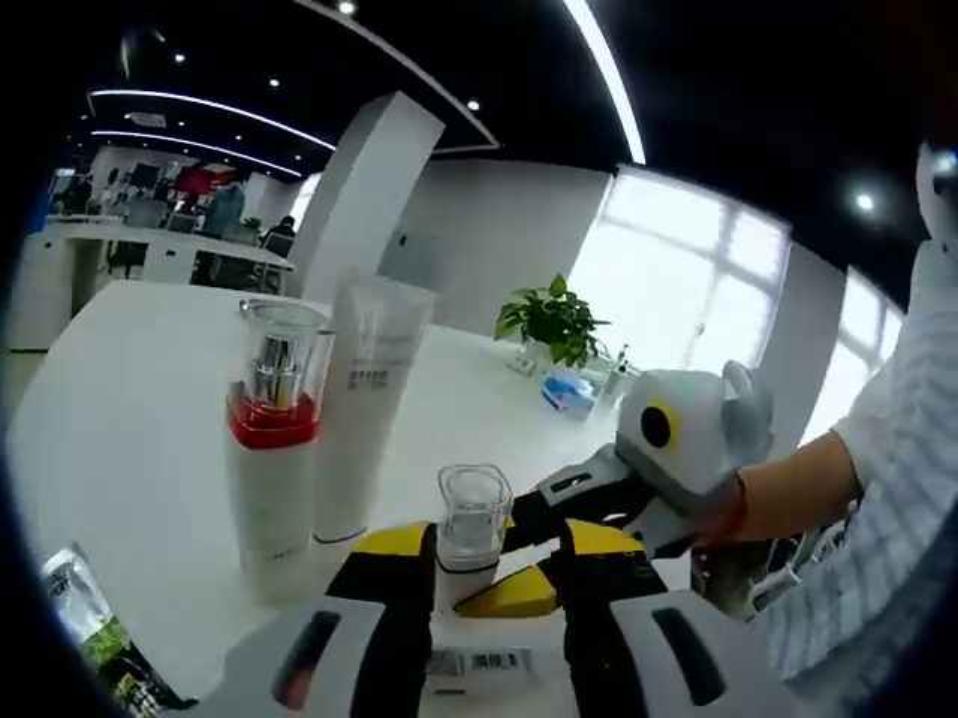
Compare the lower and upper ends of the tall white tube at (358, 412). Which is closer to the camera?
The upper end.

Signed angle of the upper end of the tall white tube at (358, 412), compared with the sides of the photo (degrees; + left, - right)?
-11

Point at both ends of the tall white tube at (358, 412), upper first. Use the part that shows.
(392, 280) and (339, 545)

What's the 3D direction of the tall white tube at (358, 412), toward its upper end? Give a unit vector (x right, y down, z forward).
[0.31, -0.94, -0.12]

